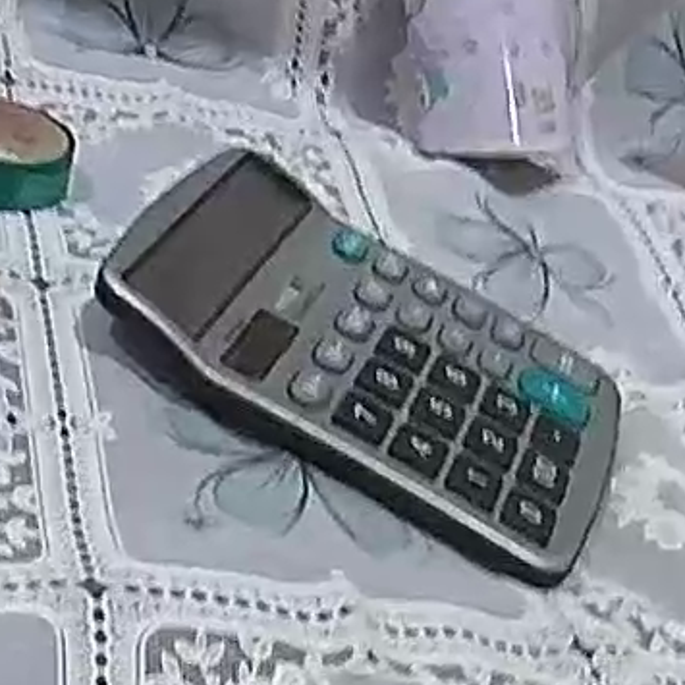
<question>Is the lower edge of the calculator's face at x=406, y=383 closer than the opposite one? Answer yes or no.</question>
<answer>Yes.</answer>
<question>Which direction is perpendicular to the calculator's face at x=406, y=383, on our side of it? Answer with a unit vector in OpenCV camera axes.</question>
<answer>[0.36, -0.77, -0.52]</answer>
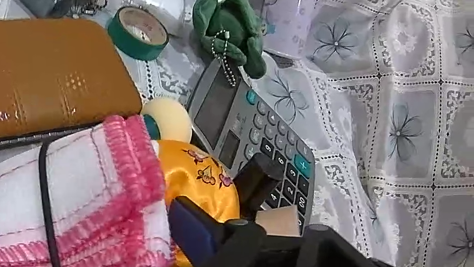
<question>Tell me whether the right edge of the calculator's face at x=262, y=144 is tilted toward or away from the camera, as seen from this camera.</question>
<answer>Away from the camera.</answer>
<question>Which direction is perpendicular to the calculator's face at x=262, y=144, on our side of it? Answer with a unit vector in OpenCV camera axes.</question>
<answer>[0.69, -0.49, -0.54]</answer>
